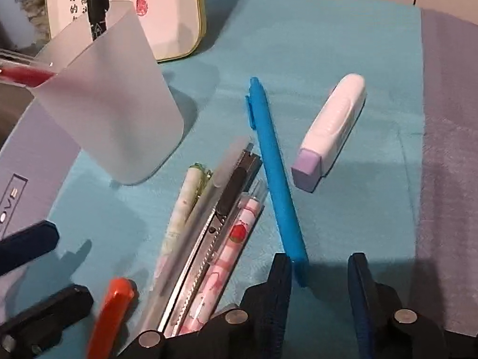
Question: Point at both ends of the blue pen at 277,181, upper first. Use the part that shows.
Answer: 251,77 and 306,285

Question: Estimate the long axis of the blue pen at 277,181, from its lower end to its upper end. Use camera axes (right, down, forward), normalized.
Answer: x=-0.16, y=-0.84, z=0.53

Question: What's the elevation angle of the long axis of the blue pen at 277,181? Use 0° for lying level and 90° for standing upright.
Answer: 1°.

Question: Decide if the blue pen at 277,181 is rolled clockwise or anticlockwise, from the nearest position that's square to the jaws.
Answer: Anticlockwise.

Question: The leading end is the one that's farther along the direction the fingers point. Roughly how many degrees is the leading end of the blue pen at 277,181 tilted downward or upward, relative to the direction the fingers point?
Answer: 47° up.

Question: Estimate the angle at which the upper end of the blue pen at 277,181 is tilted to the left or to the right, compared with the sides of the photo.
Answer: 15° left.

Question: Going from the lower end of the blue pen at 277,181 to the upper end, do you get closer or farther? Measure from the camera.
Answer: Farther.

